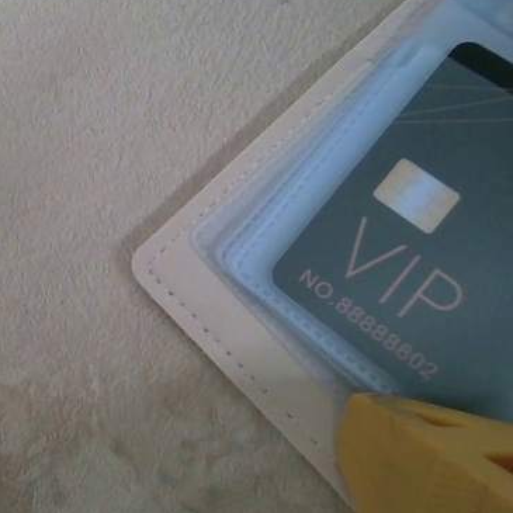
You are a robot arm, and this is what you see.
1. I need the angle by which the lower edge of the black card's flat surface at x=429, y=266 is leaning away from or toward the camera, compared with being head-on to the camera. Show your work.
Normal (right, down, forward): x=0.08, y=-0.08, z=-0.99
Result: 4° toward the camera
